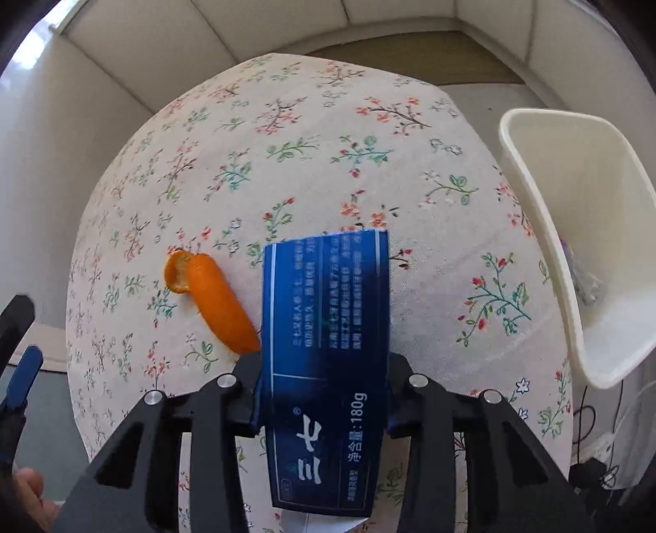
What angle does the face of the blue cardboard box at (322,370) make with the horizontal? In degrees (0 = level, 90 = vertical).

8 deg.

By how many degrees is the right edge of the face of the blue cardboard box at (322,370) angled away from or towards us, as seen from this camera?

12 deg towards us.

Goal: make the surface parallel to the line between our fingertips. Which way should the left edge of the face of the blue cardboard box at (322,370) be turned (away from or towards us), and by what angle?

Turn it 11 deg towards us.

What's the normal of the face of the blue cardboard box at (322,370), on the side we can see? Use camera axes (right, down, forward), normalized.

[-0.17, -0.17, -0.97]

